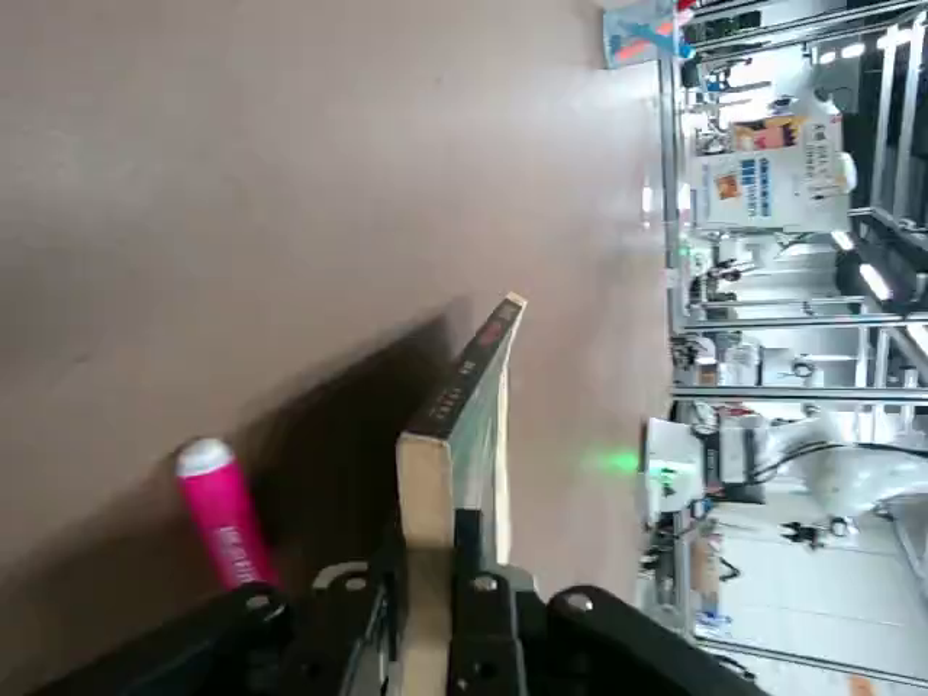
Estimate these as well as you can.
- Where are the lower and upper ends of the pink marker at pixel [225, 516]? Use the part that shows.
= [252, 594] and [199, 439]
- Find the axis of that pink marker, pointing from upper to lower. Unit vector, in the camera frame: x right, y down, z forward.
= [0.15, 0.94, 0.30]
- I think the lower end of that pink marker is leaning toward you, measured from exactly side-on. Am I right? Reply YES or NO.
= NO
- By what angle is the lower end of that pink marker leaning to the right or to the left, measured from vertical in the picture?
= 19° right.
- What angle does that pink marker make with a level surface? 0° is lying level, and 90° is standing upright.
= 0°.
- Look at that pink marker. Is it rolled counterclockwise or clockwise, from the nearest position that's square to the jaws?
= CCW.
